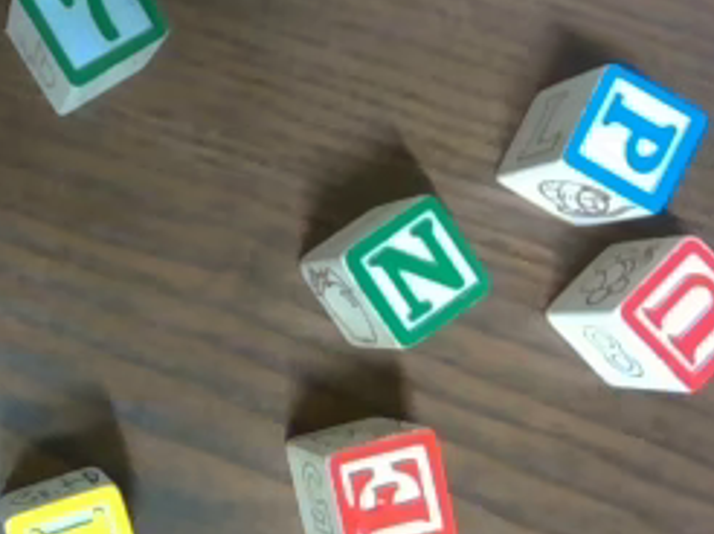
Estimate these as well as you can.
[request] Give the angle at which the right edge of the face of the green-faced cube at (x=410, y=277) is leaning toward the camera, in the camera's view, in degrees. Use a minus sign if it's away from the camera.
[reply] -26
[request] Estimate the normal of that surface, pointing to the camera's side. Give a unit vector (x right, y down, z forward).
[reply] (0.39, -0.07, -0.92)
